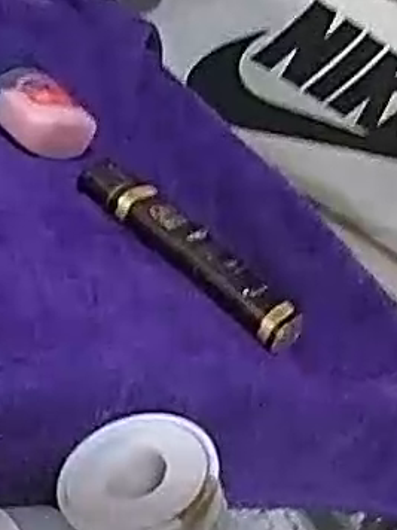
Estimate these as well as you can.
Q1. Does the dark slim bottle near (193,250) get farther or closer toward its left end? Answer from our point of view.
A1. Farther.

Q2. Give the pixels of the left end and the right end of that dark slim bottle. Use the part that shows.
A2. (86,165) and (293,343)

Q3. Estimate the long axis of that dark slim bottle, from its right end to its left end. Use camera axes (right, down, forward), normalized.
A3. (-0.76, -0.62, 0.20)

